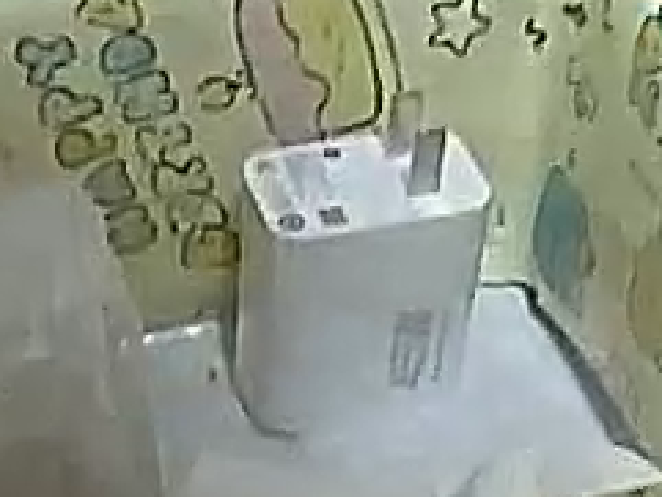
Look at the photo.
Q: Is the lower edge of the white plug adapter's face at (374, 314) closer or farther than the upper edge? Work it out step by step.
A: Normal (right, down, forward): [0.29, 0.64, -0.71]
Result: farther
